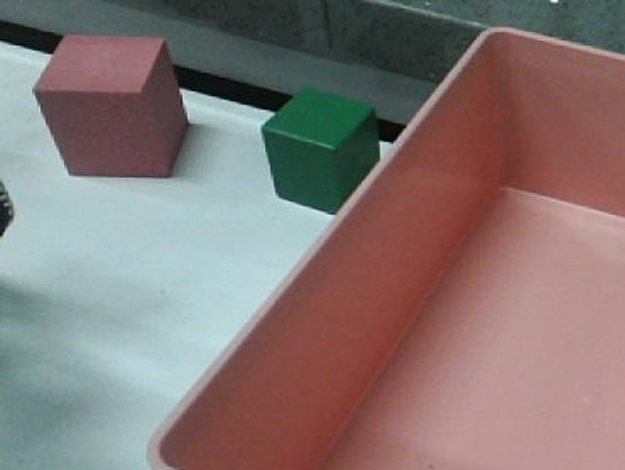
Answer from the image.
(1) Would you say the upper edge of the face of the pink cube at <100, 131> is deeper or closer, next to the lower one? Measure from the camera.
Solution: closer
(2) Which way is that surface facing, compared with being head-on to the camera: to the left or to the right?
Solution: to the left
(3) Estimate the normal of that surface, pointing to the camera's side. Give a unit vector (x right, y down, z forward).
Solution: [-0.12, 0.66, -0.74]
